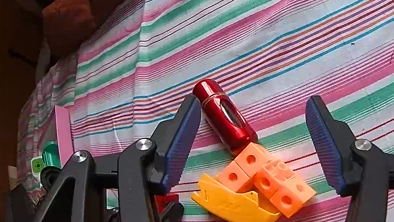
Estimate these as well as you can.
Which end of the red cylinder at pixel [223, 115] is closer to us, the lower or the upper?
the lower end
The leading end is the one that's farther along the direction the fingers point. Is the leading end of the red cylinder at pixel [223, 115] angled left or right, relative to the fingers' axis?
left
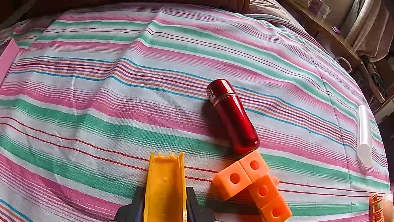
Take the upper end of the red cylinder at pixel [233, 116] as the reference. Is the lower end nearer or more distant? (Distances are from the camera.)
nearer
